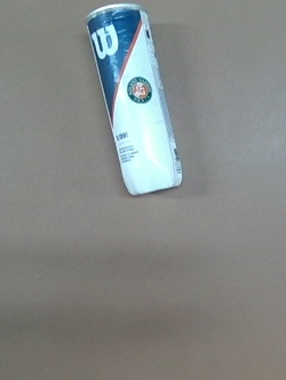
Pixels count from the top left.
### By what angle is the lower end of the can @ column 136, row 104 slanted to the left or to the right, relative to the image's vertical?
14° to the right

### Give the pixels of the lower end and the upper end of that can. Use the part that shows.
column 157, row 190 and column 112, row 4

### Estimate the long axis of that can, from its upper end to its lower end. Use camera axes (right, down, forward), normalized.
x=0.23, y=0.97, z=0.05

